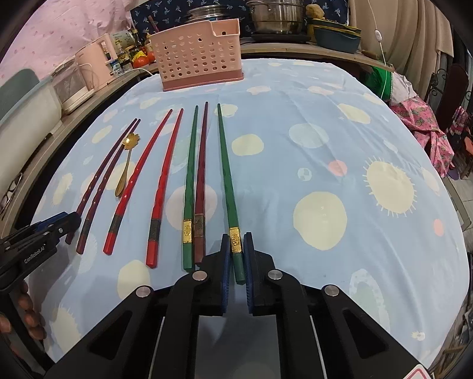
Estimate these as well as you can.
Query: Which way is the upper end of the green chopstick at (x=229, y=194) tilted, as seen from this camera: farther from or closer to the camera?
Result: Farther.
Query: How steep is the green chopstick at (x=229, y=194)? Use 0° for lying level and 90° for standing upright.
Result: 2 degrees.
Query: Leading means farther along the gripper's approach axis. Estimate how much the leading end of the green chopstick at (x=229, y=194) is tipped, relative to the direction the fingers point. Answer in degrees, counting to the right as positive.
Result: -9
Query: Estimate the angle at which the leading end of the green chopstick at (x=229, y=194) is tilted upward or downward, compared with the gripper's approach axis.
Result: Up by 37 degrees.
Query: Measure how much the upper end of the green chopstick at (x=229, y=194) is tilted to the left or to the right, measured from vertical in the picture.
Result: Left by 7 degrees.
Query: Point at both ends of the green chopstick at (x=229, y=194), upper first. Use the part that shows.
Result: (x=218, y=103) and (x=241, y=285)
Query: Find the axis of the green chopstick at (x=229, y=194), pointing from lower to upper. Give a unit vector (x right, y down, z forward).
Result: [-0.12, -0.76, 0.64]
